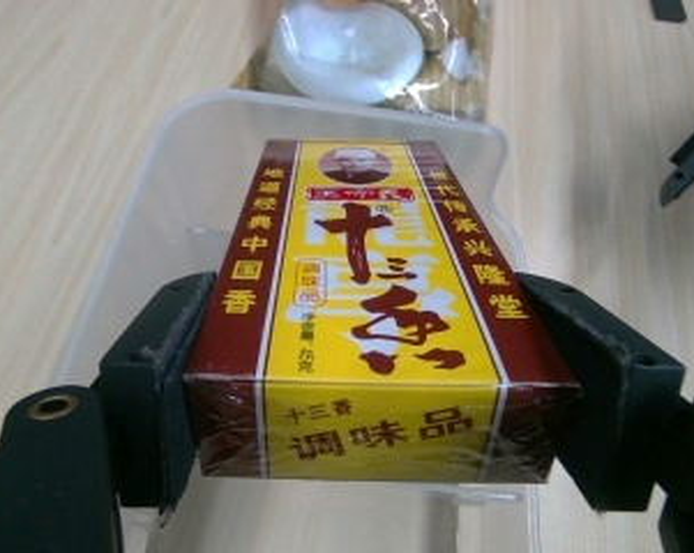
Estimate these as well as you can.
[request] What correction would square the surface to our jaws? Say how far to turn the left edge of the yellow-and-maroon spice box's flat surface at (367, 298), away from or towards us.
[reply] Turn it 1 deg away from us
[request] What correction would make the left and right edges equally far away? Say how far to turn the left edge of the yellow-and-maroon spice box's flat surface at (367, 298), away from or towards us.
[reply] Turn it 7 deg away from us
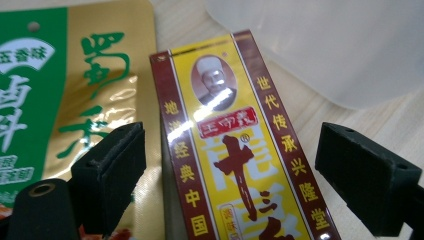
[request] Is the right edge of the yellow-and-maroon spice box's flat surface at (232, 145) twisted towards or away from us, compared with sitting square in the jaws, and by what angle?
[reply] 3 deg towards
